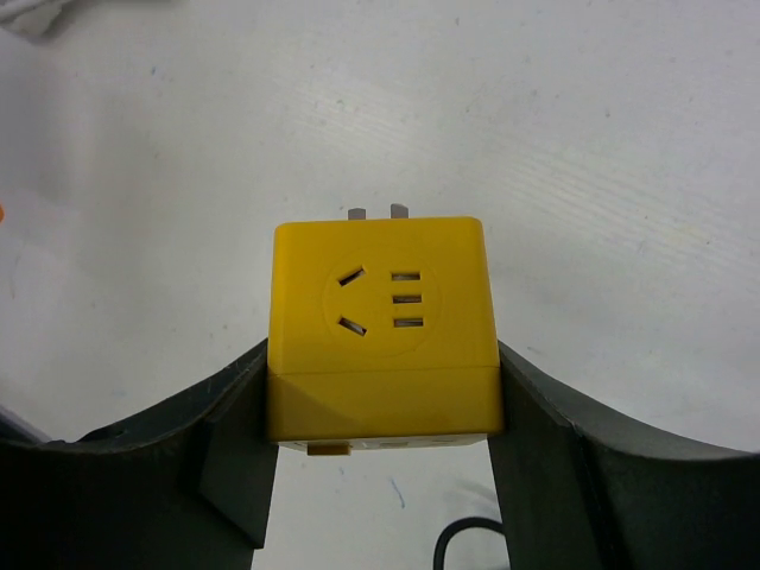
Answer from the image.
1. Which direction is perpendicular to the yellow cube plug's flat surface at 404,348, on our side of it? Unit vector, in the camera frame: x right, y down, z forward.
(-0.02, -0.34, -0.94)
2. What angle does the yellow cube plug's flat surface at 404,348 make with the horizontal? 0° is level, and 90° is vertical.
31°
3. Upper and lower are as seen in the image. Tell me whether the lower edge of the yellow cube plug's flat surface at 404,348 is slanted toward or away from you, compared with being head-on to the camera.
toward
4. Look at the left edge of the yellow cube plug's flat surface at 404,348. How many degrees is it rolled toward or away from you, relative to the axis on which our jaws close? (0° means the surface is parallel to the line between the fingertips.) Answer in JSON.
{"direction": "none", "degrees": 0}
